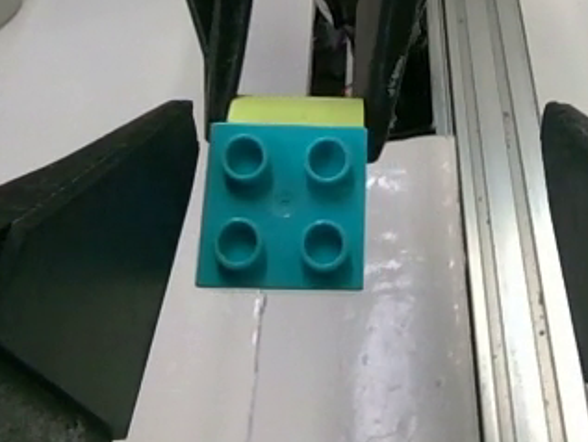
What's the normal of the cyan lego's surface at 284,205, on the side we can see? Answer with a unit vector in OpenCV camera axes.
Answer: [-0.03, -0.21, -0.98]
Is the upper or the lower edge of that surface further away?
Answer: the upper edge
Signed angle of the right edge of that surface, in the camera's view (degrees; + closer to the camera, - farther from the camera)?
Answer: 2
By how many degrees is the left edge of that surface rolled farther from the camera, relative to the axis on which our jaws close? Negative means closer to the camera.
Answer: -6
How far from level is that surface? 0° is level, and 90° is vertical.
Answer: 27 degrees
